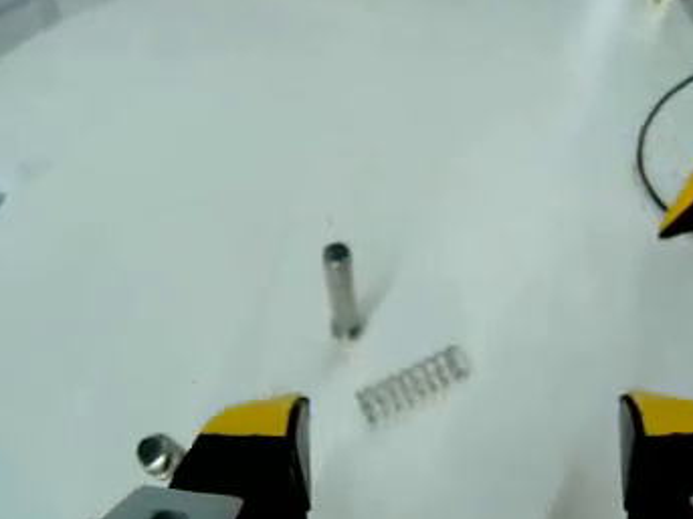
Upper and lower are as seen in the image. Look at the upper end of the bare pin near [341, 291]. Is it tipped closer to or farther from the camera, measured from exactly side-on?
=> Closer to the camera
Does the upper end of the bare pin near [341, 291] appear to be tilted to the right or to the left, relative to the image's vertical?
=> To the left
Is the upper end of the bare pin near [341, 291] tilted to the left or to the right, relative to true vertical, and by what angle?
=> To the left by 1 degree
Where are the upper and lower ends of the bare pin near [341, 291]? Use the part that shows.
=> [334, 242] and [350, 340]
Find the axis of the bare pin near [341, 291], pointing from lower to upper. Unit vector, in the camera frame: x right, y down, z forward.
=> (-0.07, -0.63, -0.77)
